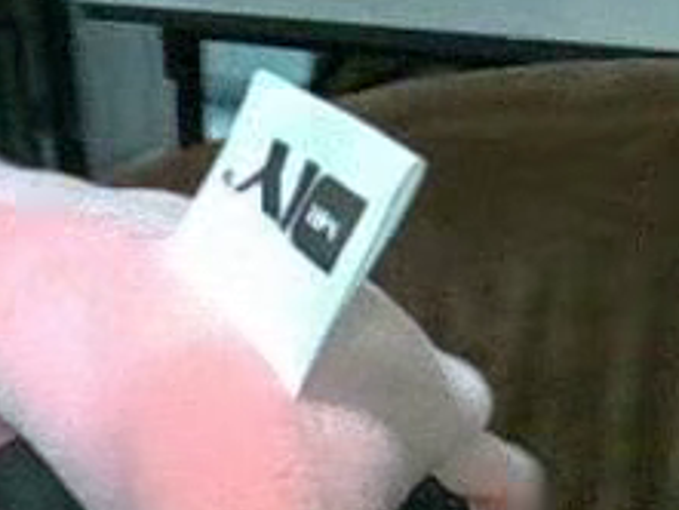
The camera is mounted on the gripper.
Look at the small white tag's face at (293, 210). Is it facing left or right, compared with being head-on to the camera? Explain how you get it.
Normal (right, down, forward): (-0.66, -0.35, -0.66)
Result: left
